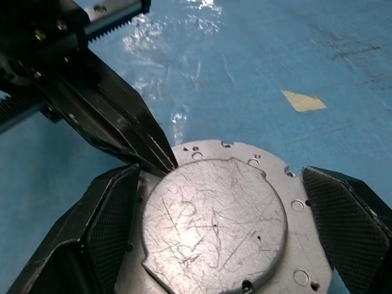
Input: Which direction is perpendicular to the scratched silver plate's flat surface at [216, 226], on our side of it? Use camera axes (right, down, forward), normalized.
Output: x=-0.05, y=-0.64, z=-0.77
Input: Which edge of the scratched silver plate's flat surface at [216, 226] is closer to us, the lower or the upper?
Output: the lower edge
